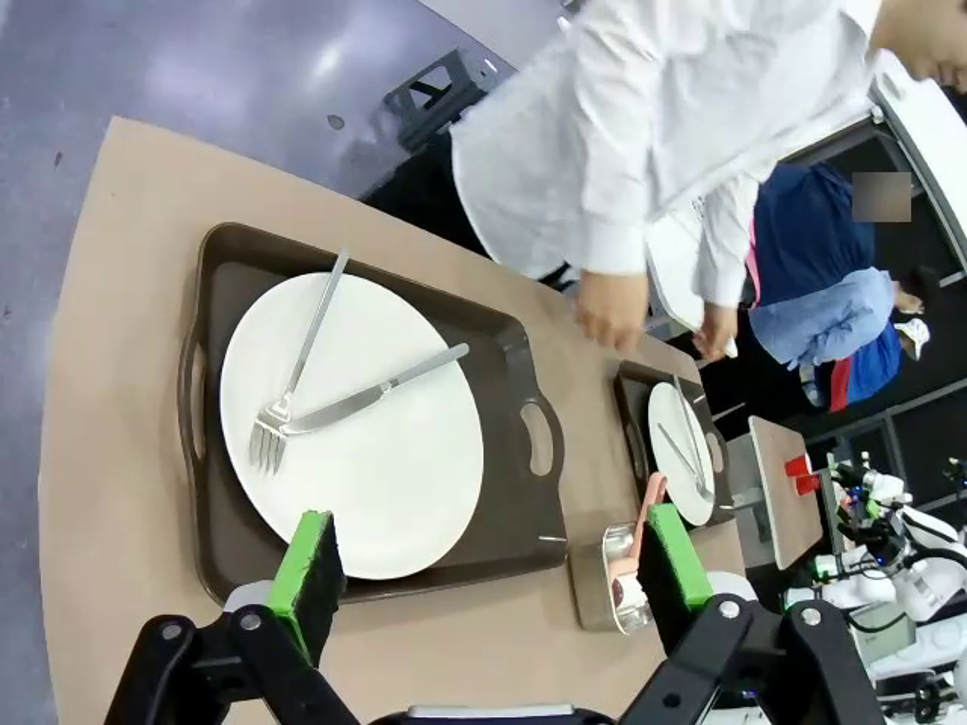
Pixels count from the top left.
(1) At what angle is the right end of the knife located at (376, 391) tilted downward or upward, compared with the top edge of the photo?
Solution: 27° up
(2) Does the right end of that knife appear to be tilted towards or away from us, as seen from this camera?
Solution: away
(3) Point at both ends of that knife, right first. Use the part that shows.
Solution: (467, 346) and (284, 437)
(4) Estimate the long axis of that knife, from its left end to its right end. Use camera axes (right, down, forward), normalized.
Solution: (0.58, -0.32, 0.75)
